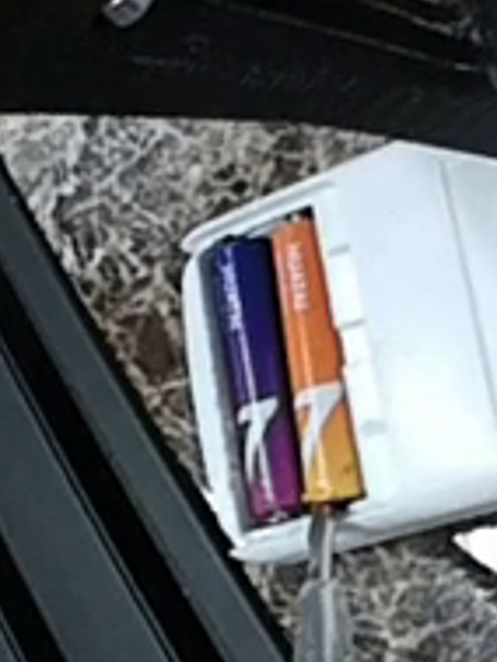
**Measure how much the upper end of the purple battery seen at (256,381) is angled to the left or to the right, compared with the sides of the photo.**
left by 9°

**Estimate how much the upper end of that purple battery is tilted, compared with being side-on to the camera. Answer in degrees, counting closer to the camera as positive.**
-17

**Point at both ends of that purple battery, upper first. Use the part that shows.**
(233,240) and (280,521)

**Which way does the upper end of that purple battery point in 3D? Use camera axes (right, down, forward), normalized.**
[-0.15, -0.93, 0.33]

